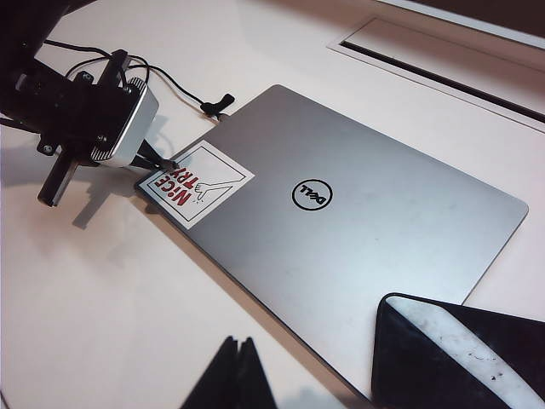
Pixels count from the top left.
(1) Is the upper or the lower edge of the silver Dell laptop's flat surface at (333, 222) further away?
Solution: The upper edge.
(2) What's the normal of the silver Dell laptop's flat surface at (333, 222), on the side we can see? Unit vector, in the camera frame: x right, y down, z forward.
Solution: x=-0.13, y=-0.61, z=-0.78
